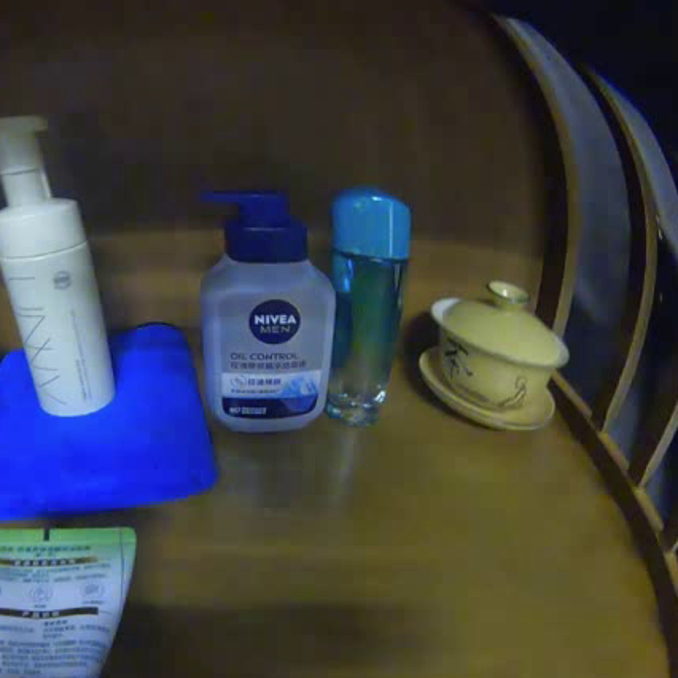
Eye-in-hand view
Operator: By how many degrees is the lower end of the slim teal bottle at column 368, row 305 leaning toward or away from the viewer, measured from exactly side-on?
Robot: 25 deg away
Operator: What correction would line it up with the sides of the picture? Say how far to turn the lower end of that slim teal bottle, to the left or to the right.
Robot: Turn it 5 deg right
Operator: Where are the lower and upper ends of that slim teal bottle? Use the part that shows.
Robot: column 350, row 424 and column 370, row 188
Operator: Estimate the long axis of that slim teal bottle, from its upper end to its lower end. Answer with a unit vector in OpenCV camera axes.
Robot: x=-0.11, y=0.88, z=0.47
